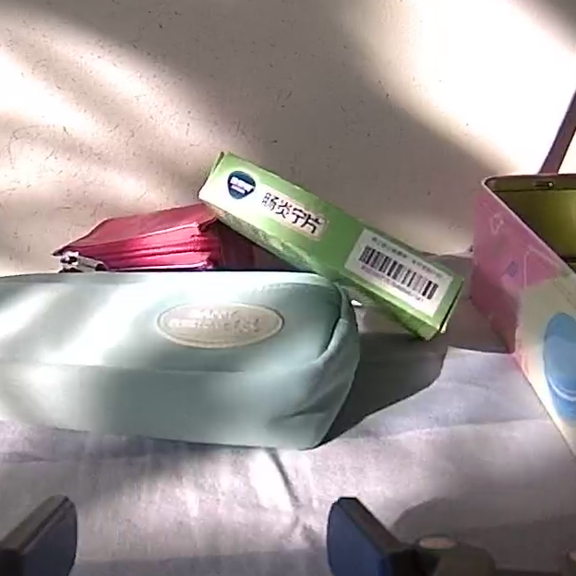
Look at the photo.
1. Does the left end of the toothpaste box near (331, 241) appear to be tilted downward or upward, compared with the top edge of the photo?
up
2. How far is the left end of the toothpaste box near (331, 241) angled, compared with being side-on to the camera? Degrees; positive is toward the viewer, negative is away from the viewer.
-7
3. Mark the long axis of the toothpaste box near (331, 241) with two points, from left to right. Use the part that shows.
(209, 173) and (450, 313)
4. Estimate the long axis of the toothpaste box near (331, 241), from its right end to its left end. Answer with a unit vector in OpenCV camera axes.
(-0.85, -0.50, 0.14)
